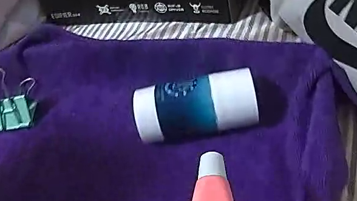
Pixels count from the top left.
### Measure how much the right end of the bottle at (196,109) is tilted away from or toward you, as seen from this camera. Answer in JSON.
{"direction": "toward", "degrees": 5}

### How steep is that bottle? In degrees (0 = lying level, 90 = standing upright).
2°

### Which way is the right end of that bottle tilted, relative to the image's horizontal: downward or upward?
Up

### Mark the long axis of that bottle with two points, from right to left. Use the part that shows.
(258,96) and (134,123)

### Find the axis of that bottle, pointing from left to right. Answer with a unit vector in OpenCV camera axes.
x=0.97, y=-0.22, z=-0.12

